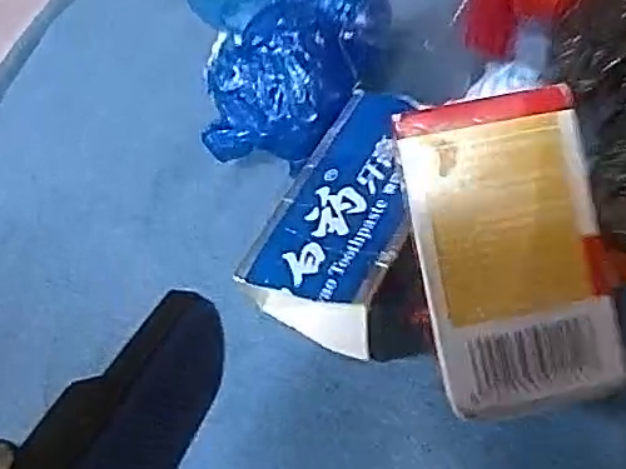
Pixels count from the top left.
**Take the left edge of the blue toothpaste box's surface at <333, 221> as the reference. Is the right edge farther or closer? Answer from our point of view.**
Closer.

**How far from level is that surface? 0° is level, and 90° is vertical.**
3°.

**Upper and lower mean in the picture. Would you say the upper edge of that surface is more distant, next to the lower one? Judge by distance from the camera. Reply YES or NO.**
YES

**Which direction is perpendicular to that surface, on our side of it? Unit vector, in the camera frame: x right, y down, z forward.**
x=-0.42, y=-0.53, z=-0.73

